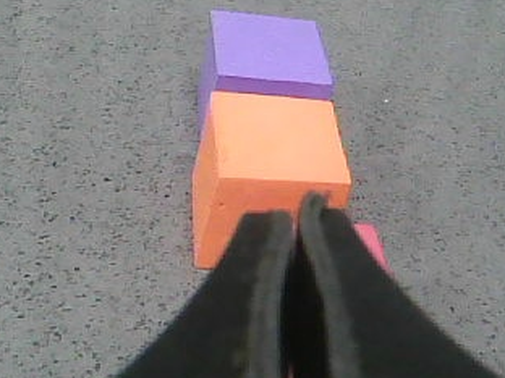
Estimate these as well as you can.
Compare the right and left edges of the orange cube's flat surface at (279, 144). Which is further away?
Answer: right
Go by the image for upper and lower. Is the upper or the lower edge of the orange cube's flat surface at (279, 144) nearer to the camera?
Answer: lower
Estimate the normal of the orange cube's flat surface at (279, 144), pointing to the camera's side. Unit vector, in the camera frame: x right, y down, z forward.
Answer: [0.15, -0.70, -0.69]
